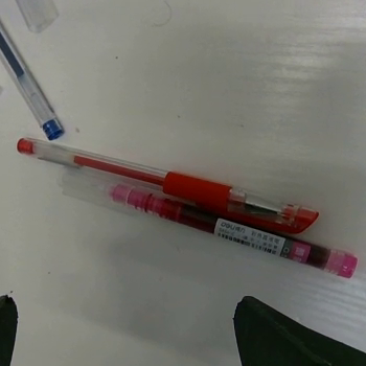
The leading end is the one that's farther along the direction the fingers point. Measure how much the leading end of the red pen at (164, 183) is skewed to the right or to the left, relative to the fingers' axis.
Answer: 60 degrees left.
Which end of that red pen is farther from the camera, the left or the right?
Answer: Left.
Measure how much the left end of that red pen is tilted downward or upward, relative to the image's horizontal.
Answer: 16 degrees up.
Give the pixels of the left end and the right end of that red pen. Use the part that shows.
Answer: (18, 141) and (314, 226)
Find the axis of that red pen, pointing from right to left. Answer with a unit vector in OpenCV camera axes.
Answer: x=-0.91, y=-0.26, z=0.31
